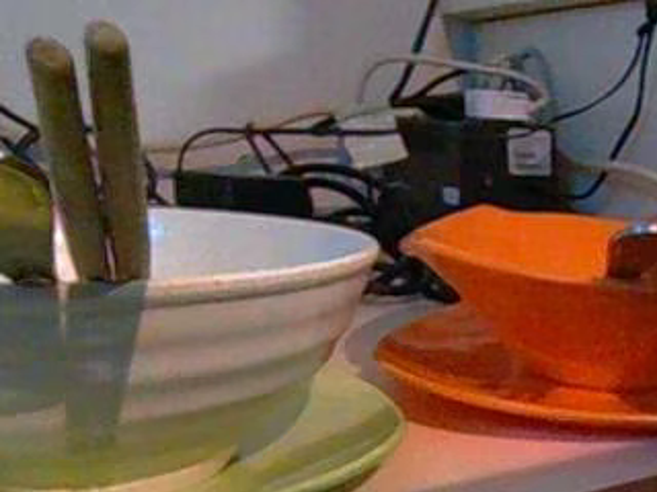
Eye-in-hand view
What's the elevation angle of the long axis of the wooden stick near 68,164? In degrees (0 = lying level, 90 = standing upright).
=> 76 deg.
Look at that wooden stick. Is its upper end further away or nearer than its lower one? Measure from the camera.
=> Nearer.
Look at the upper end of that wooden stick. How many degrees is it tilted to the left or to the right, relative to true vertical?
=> Left by 3 deg.
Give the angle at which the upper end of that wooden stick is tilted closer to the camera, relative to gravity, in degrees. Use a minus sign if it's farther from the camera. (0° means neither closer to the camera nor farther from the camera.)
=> 14
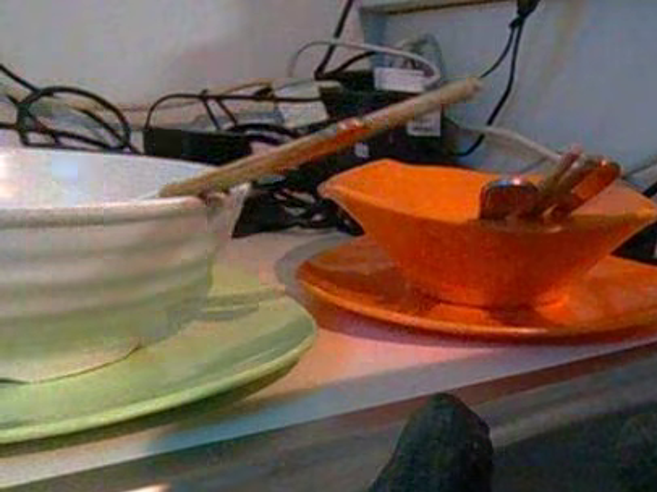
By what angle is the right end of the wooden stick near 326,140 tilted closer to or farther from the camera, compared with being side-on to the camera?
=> Closer by 8 deg.
